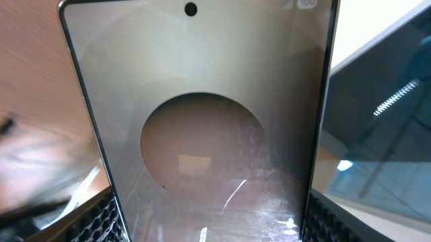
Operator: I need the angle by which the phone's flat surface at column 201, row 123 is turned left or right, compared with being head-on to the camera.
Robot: 6° left
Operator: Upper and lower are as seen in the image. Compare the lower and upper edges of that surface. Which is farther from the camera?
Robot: the lower edge
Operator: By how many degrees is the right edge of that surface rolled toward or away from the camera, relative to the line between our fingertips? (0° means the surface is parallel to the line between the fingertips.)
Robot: 1° toward the camera
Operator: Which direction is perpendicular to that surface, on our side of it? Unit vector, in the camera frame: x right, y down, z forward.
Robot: x=-0.03, y=0.32, z=-0.95
